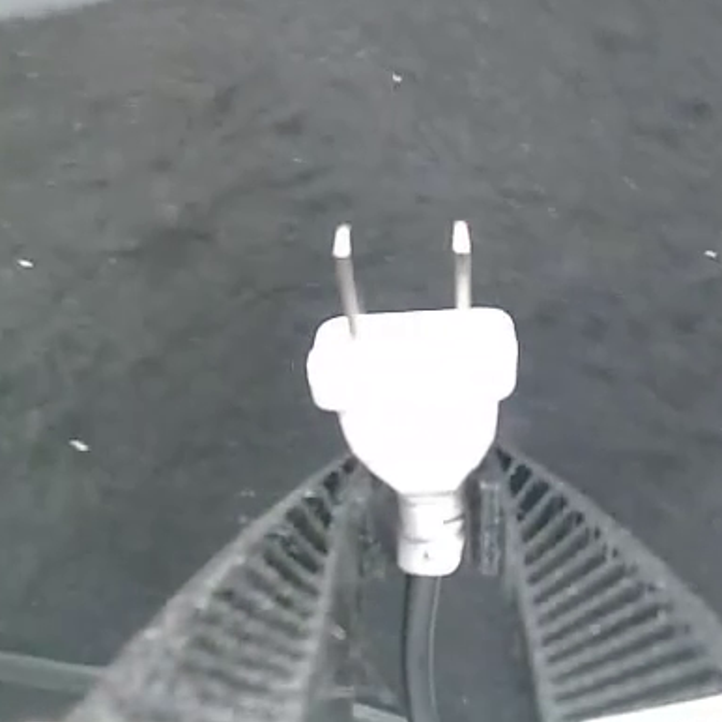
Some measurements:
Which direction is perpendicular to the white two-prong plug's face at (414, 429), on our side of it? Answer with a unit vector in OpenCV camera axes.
x=-0.02, y=0.39, z=-0.92
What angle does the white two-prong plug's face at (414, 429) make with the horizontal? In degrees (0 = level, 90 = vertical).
38°
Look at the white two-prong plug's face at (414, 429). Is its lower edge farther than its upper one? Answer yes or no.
yes
